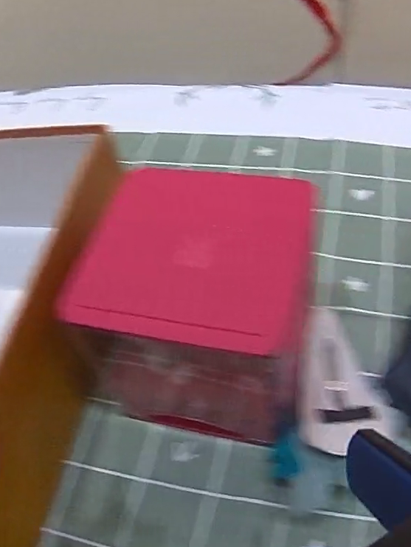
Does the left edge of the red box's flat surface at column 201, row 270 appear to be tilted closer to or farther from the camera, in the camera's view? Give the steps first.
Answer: Normal (right, down, forward): [-0.15, -0.61, -0.78]
Result: farther from the camera
